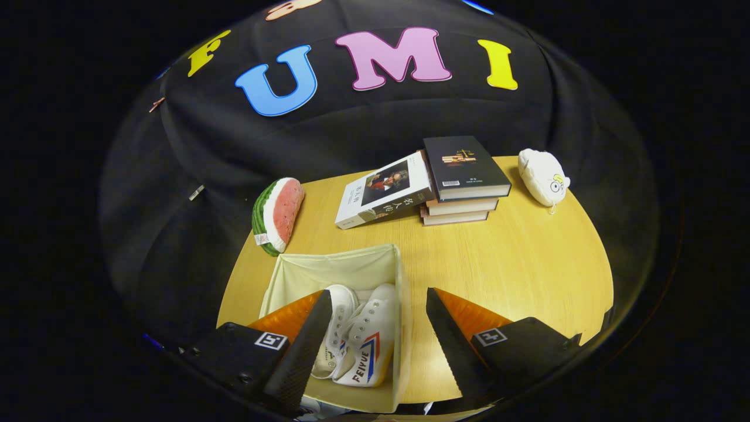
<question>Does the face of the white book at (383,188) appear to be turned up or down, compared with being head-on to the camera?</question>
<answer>Up.</answer>
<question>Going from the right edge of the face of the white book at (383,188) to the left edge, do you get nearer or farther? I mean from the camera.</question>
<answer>Farther.</answer>
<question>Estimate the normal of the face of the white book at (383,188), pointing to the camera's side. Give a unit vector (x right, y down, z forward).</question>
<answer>(-0.57, -0.58, -0.58)</answer>
